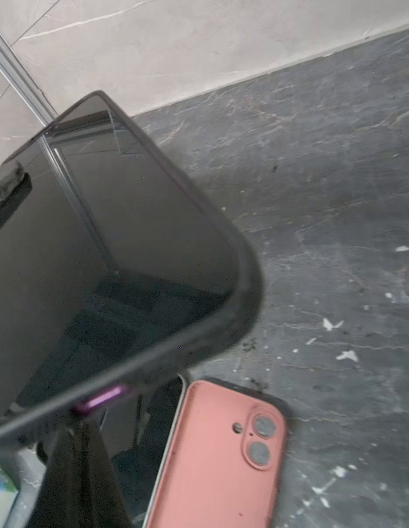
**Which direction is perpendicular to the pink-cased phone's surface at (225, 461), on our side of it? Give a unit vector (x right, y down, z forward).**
x=-0.35, y=-0.51, z=-0.78

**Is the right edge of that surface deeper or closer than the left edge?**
closer

